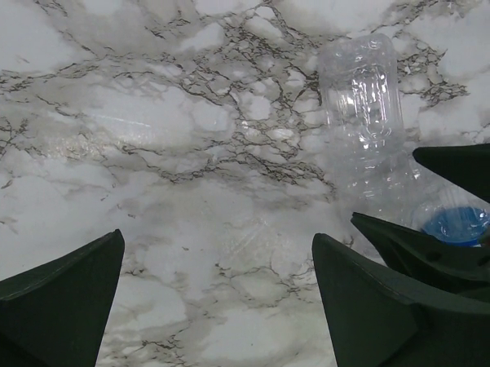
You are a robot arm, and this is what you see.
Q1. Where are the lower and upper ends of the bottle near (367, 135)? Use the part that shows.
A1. (375, 227) and (358, 35)

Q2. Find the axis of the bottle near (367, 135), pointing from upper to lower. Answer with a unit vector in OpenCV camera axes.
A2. x=0.16, y=0.98, z=0.14

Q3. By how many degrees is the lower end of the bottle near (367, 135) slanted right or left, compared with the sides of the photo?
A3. 5 degrees right

